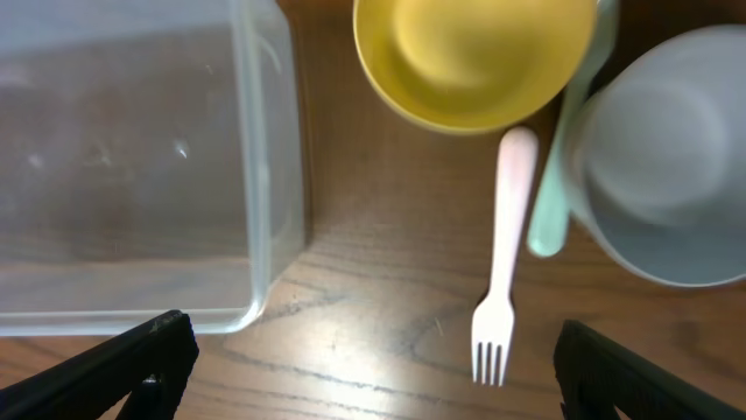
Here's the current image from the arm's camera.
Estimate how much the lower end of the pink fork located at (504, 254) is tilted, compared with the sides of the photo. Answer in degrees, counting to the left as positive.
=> 8
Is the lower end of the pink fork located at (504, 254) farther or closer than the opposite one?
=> Farther
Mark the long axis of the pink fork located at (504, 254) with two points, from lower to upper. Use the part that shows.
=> (485, 385) and (522, 127)
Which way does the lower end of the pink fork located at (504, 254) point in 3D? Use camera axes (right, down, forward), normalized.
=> [-0.09, 0.99, 0.14]
